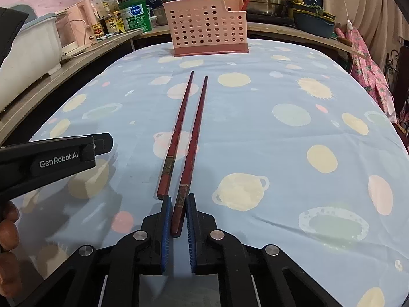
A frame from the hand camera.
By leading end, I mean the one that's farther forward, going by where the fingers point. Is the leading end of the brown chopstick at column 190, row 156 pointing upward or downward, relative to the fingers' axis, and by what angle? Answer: Upward by 35°
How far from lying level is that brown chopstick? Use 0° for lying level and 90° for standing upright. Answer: 0°
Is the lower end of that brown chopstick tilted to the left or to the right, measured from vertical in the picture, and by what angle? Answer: To the left by 11°
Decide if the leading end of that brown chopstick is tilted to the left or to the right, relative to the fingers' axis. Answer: To the right
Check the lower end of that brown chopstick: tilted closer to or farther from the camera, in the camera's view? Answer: Closer to the camera
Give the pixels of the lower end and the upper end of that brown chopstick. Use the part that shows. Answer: column 173, row 237 and column 206, row 76
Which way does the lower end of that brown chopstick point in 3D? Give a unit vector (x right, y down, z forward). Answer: [-0.10, 0.73, -0.67]
